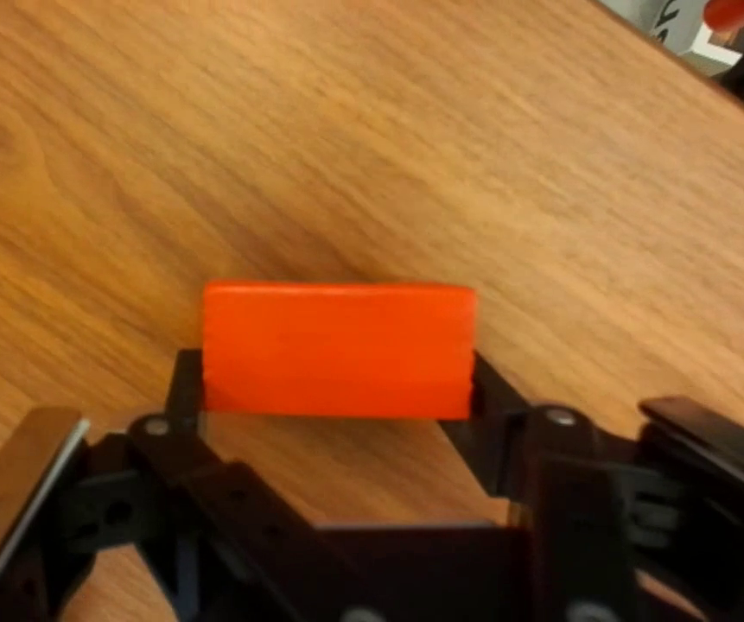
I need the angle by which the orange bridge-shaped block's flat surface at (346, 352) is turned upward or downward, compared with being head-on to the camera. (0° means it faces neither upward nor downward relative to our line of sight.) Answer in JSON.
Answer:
{"direction": "down", "degrees": 13}
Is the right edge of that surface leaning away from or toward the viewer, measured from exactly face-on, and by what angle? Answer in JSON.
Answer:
{"direction": "away", "degrees": 5}
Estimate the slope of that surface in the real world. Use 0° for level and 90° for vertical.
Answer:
4°.
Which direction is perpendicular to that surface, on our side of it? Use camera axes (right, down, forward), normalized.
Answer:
x=0.13, y=0.16, z=-0.98
